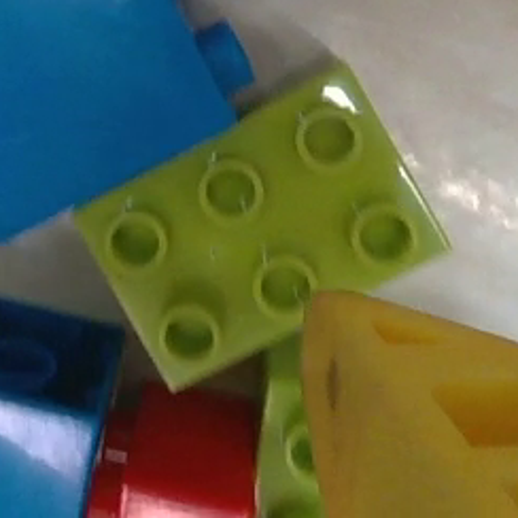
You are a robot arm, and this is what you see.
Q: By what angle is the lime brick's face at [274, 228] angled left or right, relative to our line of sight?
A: 3° right
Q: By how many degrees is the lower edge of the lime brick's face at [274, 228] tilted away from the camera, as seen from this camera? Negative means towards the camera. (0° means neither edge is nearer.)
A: 15
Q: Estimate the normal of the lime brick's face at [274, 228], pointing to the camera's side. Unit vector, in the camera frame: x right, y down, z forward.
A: [0.04, 0.29, -0.96]
